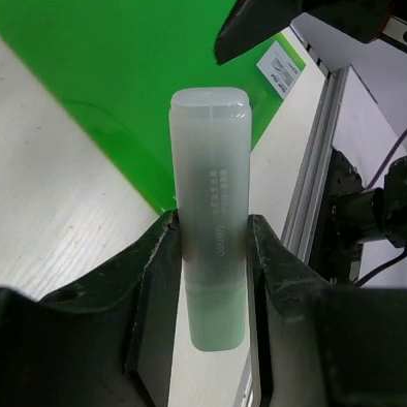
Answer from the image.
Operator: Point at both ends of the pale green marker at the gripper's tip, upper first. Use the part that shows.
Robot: (206, 88) and (221, 349)
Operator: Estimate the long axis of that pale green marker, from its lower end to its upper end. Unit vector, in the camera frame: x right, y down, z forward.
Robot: x=-0.06, y=-0.81, z=-0.58
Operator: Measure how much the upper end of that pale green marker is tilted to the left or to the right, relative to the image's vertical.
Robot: left by 3°
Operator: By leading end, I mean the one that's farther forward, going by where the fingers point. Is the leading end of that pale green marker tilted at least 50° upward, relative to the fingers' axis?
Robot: yes
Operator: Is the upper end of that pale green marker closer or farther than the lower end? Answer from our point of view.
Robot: closer
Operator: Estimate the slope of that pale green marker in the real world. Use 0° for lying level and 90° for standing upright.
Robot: 32°
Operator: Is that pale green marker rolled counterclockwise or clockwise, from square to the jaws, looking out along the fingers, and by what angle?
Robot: CCW by 1°
